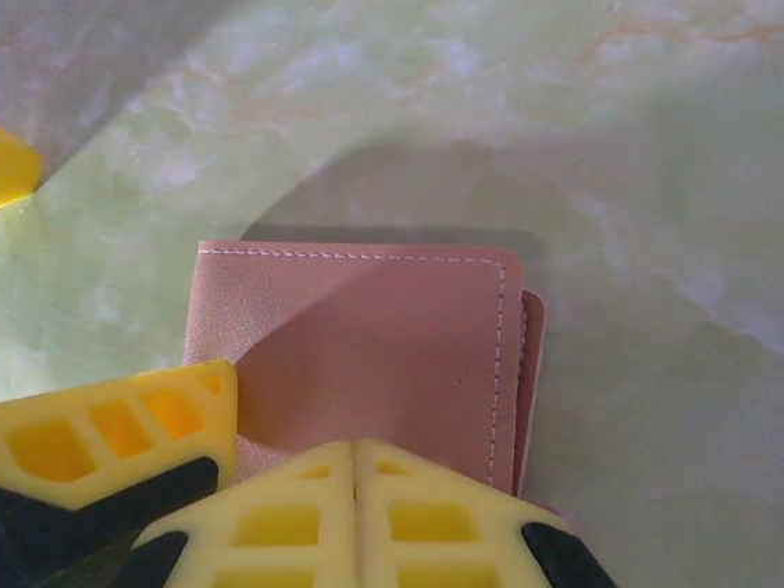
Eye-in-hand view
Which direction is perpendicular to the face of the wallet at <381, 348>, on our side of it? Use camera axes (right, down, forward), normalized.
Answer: x=-0.25, y=-0.03, z=-0.97
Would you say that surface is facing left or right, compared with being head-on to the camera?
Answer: left
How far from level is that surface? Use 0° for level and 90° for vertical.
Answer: 2°
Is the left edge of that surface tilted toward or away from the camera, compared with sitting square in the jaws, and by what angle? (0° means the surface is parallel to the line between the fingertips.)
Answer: 18° away from the camera
